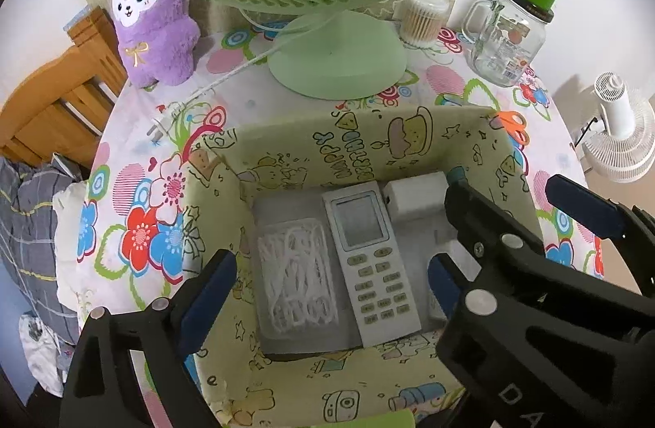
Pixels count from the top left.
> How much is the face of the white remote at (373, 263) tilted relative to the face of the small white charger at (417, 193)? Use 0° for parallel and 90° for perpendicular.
6 deg.
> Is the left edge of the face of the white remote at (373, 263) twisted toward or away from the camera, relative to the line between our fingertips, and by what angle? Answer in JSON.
{"direction": "away", "degrees": 2}
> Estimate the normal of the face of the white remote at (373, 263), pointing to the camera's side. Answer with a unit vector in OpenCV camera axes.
(-0.03, -0.25, -0.97)
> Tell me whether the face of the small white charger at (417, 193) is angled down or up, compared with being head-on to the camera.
Up.
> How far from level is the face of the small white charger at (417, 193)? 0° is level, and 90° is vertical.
6 deg.
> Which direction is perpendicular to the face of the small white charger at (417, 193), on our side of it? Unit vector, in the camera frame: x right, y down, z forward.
(0.02, -0.16, -0.99)
